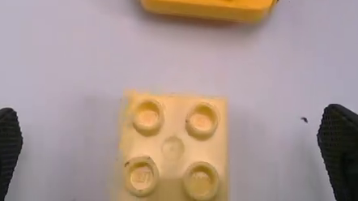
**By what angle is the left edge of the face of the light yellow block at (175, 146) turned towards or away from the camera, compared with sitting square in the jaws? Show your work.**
Normal (right, down, forward): x=0.05, y=-0.29, z=-0.96
Line between the fingertips: x=1.00, y=-0.01, z=0.03
Result: Towards the camera by 2 deg.

